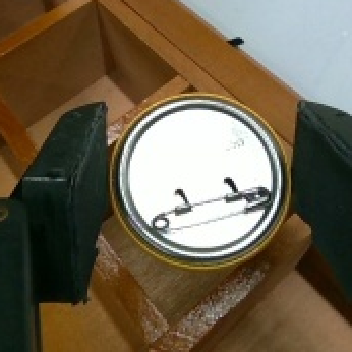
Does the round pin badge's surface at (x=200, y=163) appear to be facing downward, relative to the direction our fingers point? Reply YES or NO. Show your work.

Normal (right, down, forward): (0.01, -0.26, -0.97)
Fingers: (-0.03, -0.44, 0.90)
Result: NO

